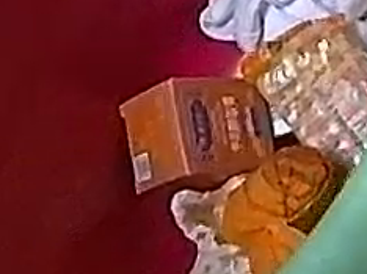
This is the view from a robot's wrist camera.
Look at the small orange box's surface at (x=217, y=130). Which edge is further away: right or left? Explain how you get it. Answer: Normal (right, down, forward): x=0.51, y=-0.25, z=-0.82
Result: The right edge
